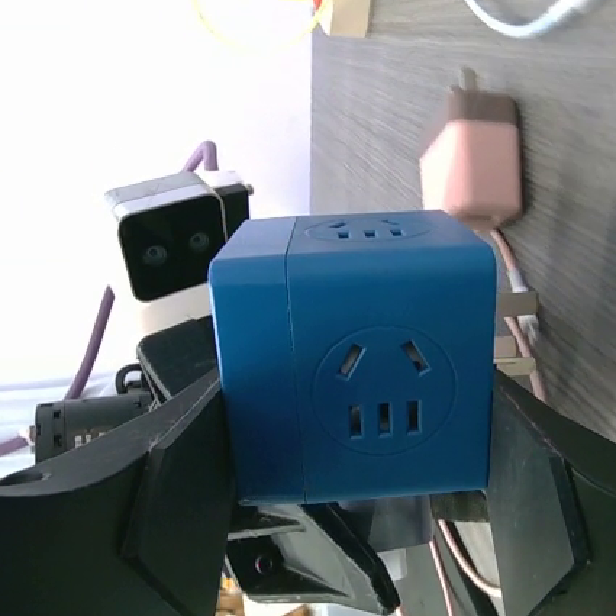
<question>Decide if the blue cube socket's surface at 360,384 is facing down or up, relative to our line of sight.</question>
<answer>Down.</answer>
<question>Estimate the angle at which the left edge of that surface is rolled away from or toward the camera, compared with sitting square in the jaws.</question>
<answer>4 deg toward.</answer>
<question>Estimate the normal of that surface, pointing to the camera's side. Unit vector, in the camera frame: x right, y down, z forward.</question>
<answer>[-0.04, 0.30, -0.95]</answer>
